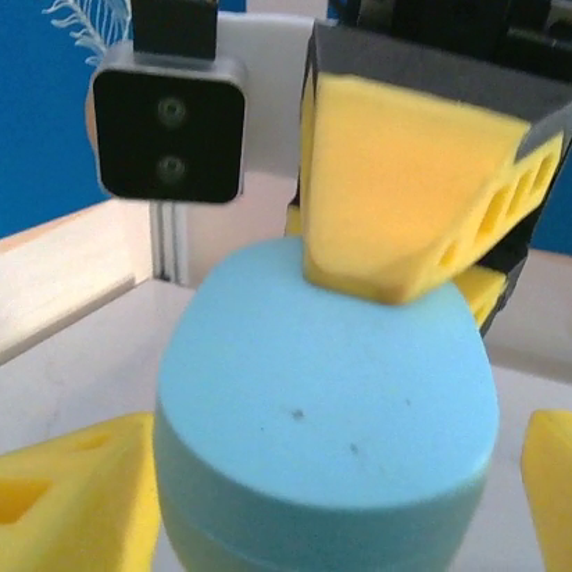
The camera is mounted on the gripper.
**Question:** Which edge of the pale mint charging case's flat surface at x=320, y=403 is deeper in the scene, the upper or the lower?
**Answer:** upper

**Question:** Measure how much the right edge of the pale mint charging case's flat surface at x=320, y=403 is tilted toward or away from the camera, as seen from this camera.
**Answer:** 8 degrees away

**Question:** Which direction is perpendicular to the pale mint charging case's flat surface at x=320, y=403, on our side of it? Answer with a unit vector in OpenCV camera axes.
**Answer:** x=0.07, y=-0.76, z=-0.64

